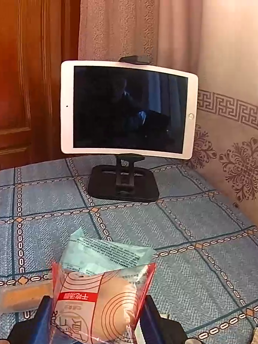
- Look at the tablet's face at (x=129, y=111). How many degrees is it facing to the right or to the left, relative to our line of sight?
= to the right by 11 degrees
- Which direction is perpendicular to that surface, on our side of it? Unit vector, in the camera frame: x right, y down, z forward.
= [0.18, 0.25, -0.95]
